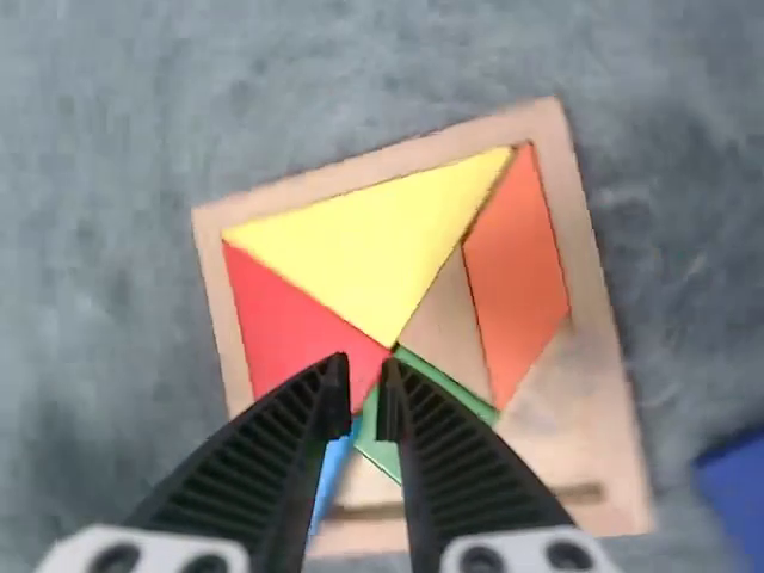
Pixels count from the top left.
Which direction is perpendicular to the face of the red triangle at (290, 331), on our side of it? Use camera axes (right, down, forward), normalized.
(-0.28, 0.02, -0.96)

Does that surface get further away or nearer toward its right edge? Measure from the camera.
Nearer

